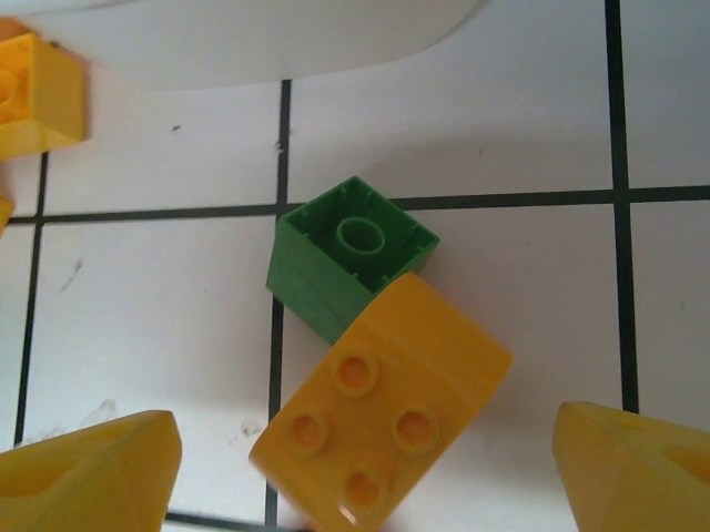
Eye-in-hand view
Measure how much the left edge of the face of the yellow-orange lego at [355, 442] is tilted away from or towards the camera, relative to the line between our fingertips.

10 deg away.

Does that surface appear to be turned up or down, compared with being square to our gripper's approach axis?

Up.

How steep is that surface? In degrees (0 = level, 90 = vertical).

4 deg.

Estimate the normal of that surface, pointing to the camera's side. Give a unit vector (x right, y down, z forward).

[-0.19, -0.16, -0.97]

